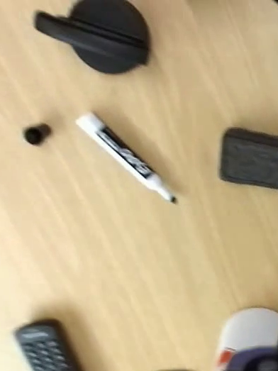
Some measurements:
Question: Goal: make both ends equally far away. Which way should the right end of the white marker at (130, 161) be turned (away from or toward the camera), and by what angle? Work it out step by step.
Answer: Ends: right (175, 202); left (81, 116)
Axis, left to right (right, down, forward): [0.72, 0.69, 0.10]
Result: turn it 4° toward the camera

